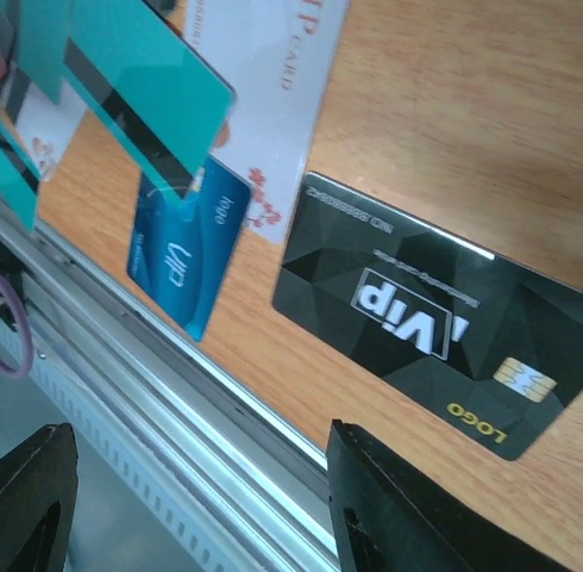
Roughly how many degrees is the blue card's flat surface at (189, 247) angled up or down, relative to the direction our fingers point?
7 degrees down
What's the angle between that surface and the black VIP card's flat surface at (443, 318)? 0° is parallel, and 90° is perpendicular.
0 degrees
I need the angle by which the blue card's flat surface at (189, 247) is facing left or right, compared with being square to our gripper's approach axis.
44 degrees left
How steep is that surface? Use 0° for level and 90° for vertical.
1 degree
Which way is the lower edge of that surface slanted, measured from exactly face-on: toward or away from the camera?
Away from the camera
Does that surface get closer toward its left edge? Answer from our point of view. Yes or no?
No
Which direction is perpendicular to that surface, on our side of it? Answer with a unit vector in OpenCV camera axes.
x=-0.57, y=0.39, z=-0.73
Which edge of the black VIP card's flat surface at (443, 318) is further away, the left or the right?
The left edge
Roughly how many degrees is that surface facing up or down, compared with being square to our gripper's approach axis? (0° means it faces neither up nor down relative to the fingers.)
6 degrees down
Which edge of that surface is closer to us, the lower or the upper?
The upper edge
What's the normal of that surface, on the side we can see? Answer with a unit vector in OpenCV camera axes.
x=-0.56, y=0.39, z=-0.73
